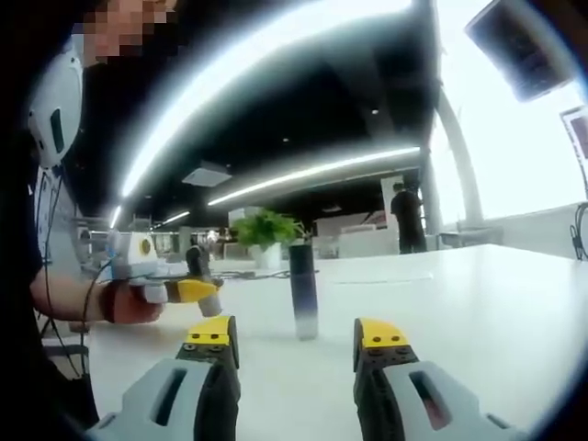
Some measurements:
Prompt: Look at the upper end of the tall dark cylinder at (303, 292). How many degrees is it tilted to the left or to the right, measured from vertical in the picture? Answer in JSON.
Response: {"direction": "left", "degrees": 5}

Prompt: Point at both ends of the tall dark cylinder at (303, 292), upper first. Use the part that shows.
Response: (299, 245) and (308, 339)

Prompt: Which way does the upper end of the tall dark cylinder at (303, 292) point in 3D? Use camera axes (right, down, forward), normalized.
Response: [-0.08, -0.99, 0.13]

